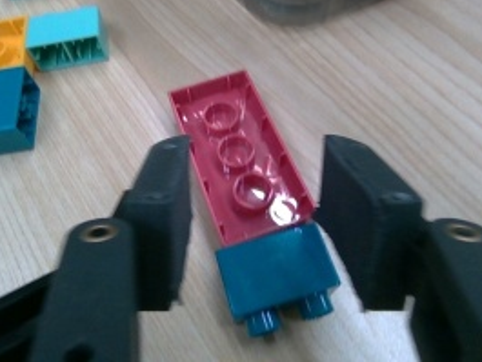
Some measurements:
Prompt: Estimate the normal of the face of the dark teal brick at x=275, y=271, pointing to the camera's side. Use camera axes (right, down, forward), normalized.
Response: x=-0.06, y=-0.44, z=-0.90

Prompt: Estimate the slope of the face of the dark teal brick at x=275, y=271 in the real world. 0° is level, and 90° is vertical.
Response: 3 degrees.

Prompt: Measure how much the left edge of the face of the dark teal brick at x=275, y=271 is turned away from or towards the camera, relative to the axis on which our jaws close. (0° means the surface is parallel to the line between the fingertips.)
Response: Away by 6 degrees.

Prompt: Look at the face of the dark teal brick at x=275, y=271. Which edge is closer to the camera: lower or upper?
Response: Lower.

